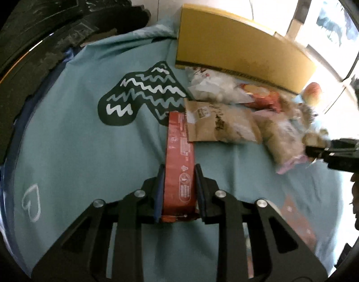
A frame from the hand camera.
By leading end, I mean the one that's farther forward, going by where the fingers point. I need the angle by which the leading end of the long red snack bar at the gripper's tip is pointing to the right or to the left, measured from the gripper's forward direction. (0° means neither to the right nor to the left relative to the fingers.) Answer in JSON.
{"direction": "left", "degrees": 3}

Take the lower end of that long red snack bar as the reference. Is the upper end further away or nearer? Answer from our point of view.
further away

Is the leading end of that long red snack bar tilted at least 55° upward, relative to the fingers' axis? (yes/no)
no

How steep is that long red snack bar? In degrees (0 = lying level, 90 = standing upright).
11°

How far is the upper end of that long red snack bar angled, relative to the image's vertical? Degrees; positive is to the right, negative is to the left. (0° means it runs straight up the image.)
-3

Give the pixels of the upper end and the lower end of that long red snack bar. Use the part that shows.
<176, 111> and <182, 221>

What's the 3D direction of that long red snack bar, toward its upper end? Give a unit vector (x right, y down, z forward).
(-0.04, -0.78, 0.63)

